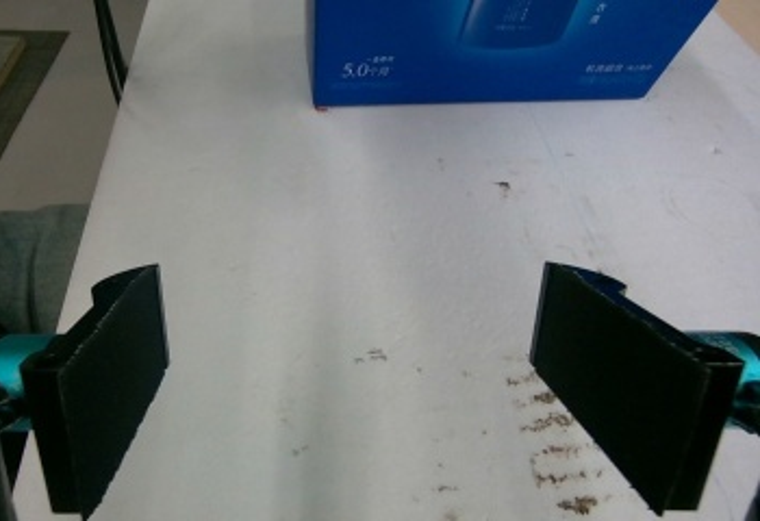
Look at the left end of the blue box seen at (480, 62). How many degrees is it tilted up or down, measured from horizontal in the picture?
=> down by 1 degree
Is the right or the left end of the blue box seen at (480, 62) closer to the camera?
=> the left end
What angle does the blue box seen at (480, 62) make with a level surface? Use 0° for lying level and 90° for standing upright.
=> 1 degree
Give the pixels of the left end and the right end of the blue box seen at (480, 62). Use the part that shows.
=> (309, 63) and (696, 59)
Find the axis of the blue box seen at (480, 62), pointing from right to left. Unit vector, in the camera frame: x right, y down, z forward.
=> x=-0.98, y=0.03, z=-0.21
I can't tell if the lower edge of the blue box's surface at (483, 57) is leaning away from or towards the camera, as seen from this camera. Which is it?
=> away from the camera
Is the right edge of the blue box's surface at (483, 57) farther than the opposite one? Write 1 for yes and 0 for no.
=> 1
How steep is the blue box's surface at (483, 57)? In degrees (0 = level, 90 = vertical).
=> 90 degrees
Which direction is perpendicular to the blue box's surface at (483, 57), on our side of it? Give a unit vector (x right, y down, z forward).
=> x=0.14, y=0.83, z=-0.54
